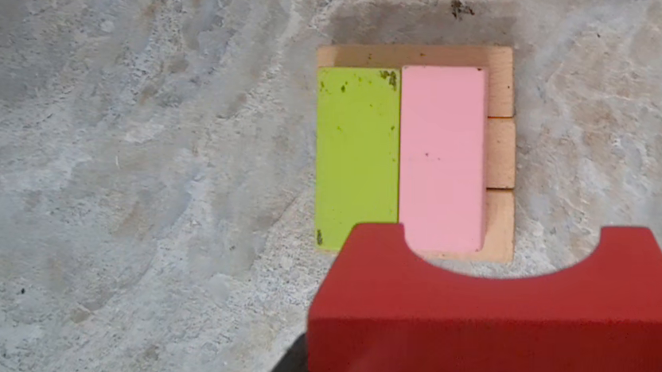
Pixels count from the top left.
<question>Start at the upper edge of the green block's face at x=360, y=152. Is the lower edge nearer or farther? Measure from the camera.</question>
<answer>farther</answer>
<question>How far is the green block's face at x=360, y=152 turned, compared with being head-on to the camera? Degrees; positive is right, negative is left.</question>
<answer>-19</answer>
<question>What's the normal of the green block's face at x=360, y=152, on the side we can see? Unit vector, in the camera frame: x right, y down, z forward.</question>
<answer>[-0.36, 0.21, -0.91]</answer>
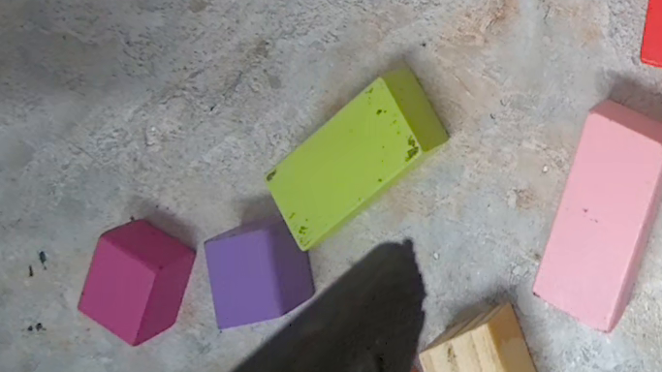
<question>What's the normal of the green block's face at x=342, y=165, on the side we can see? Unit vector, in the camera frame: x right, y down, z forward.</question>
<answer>[-0.65, 0.29, -0.70]</answer>
